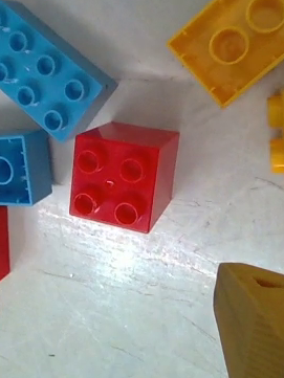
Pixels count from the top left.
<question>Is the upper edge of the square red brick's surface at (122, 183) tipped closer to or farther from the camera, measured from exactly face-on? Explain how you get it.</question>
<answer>Normal (right, down, forward): [-0.26, 0.25, -0.93]
Result: Closer to the camera</answer>
